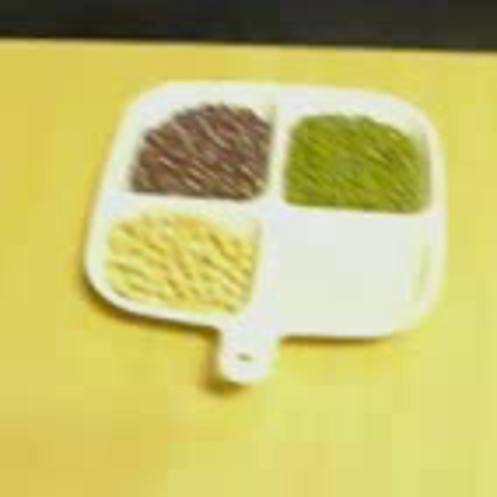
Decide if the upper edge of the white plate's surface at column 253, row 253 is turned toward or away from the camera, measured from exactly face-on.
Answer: away from the camera
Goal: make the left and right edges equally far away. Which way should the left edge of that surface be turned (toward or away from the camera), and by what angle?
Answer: turn it 5° away from the camera
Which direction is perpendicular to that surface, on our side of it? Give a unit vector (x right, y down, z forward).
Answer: x=0.06, y=-0.67, z=-0.74
